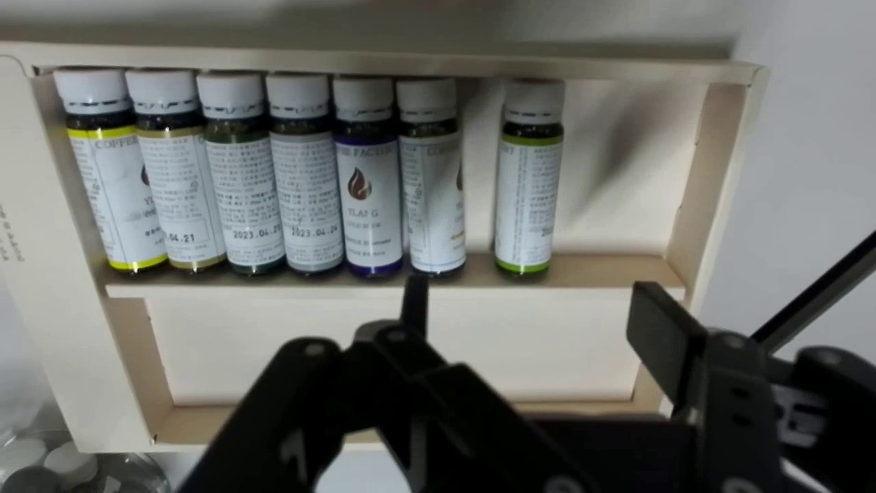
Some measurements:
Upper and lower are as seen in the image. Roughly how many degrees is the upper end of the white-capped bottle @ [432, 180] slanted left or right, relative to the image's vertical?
6° left

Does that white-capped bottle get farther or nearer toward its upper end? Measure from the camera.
Nearer

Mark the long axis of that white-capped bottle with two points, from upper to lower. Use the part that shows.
[420, 78] and [442, 276]

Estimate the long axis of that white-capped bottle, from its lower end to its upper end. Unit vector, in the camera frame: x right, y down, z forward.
x=-0.10, y=-0.90, z=-0.43

